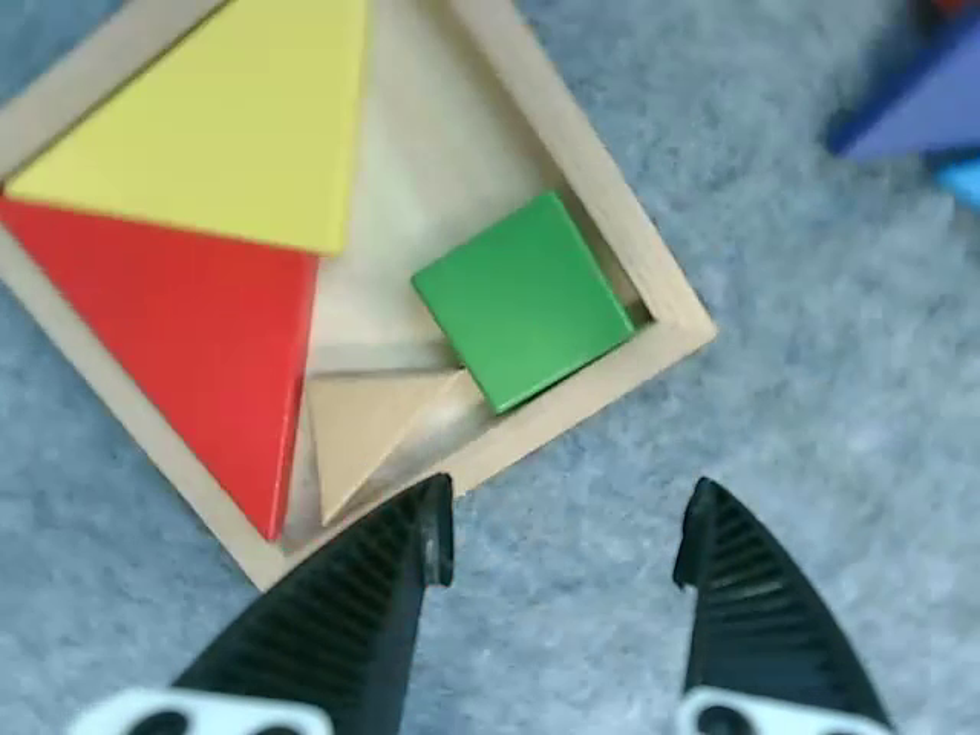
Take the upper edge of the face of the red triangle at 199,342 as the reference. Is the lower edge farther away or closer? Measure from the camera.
farther away
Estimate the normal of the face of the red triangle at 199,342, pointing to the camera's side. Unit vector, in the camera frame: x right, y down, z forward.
x=-0.02, y=0.21, z=-0.98
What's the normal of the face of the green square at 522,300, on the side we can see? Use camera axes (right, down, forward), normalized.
x=-0.01, y=0.20, z=-0.98
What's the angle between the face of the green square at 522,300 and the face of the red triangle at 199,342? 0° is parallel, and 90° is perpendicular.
1 degree
